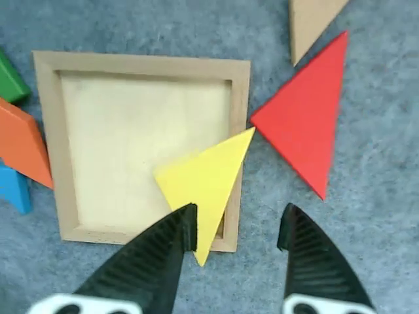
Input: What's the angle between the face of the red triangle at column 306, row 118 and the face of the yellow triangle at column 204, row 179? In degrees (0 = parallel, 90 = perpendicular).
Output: 22 degrees
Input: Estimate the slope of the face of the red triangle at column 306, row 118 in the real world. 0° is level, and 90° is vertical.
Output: 3 degrees
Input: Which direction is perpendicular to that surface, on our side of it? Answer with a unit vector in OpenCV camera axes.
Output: [-0.05, 0.26, -0.97]
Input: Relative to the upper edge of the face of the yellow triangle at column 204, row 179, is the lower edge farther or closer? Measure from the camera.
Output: farther
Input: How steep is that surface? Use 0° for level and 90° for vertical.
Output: 20 degrees
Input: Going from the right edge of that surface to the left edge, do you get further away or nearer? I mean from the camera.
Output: further away
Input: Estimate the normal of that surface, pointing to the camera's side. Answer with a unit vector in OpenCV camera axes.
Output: [-0.40, 0.14, -0.90]
